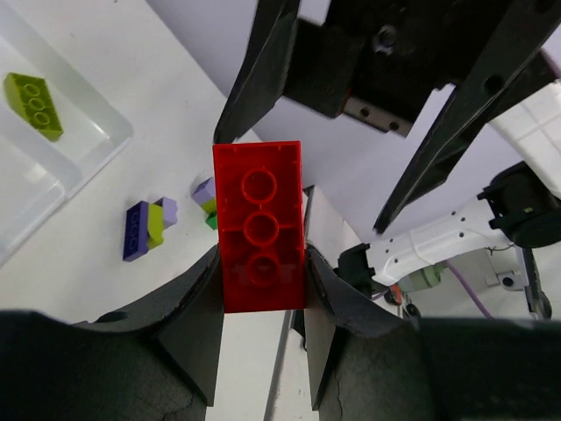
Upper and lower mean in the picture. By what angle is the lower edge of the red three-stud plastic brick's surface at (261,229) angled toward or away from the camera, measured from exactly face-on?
away from the camera by 6°
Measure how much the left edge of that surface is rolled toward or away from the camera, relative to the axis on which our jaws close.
toward the camera by 1°
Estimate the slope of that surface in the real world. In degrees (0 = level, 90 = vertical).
60°
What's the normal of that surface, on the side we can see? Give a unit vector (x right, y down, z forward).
x=0.02, y=0.05, z=-1.00
